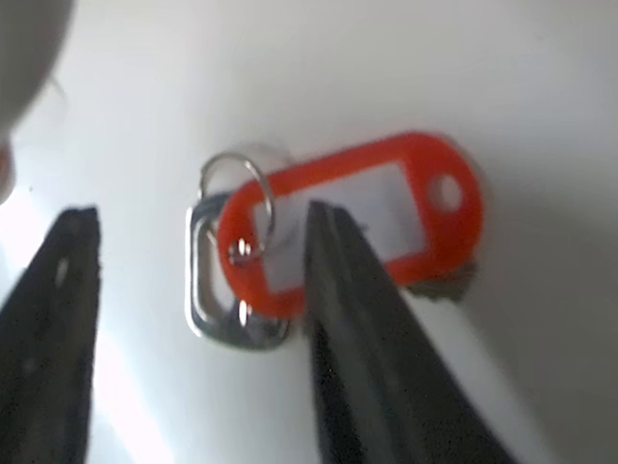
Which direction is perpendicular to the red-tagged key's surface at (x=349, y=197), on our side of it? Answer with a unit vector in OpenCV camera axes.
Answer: [-0.06, 0.16, -0.99]
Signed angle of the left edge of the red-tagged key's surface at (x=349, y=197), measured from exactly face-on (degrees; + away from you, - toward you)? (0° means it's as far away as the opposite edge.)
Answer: 0
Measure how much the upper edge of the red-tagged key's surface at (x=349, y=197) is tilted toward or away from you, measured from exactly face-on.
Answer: 7 degrees toward
